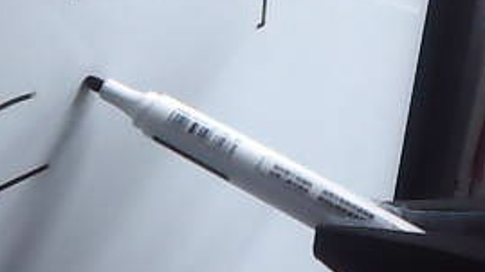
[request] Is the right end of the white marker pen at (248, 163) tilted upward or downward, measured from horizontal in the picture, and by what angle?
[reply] Down by 26 degrees.
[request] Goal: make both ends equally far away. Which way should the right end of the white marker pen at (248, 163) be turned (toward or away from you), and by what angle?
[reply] Turn it away from me by 14 degrees.
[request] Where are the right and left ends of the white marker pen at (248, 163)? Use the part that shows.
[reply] (414, 245) and (84, 81)
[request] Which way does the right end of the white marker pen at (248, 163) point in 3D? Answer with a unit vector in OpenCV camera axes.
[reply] [0.87, 0.43, -0.26]
